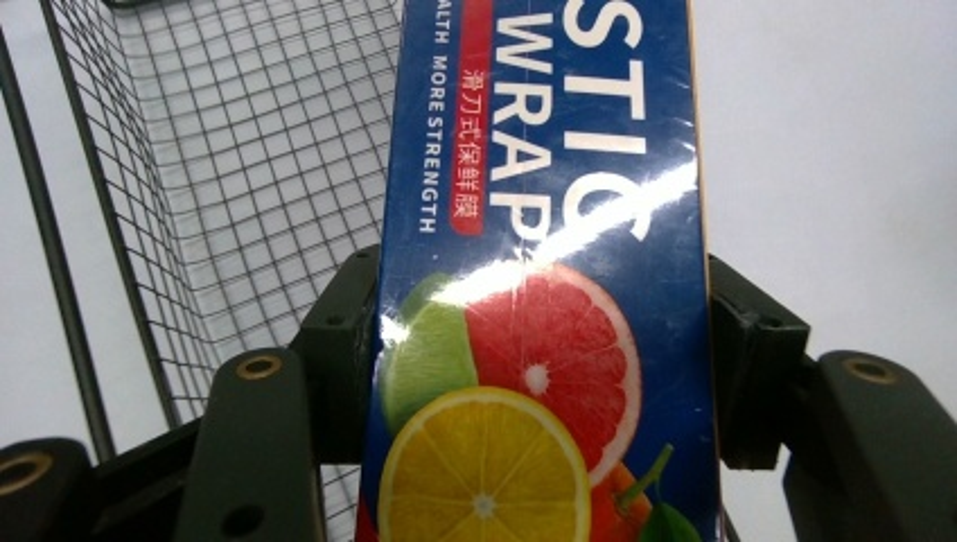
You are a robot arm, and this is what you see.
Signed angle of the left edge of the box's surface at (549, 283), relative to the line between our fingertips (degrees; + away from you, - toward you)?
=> -1
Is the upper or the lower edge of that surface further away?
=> Upper.
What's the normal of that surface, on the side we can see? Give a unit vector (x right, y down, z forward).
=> x=0.01, y=-0.25, z=-0.97
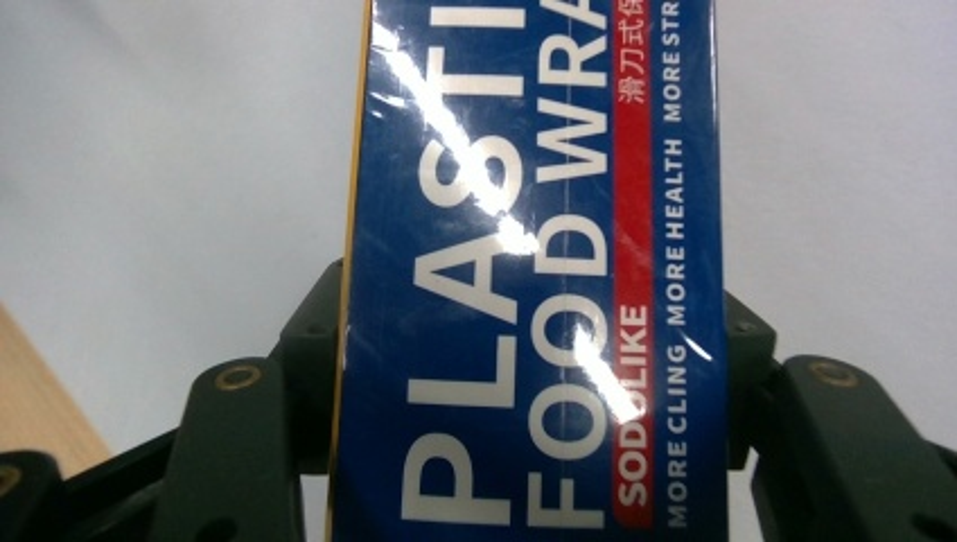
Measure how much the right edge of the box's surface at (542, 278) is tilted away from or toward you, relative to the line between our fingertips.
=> 3° toward.
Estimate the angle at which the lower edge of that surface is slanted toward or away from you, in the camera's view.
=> 8° toward.
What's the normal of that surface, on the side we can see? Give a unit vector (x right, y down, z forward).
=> x=-0.04, y=-0.15, z=-0.99
